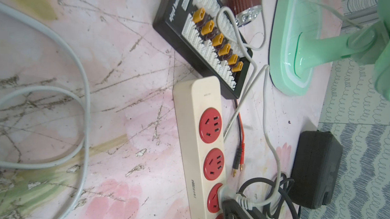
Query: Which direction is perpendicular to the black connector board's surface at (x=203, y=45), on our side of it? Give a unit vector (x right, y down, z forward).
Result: (0.74, 0.01, -0.68)
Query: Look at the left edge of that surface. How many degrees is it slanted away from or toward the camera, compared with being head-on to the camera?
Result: 51 degrees toward.
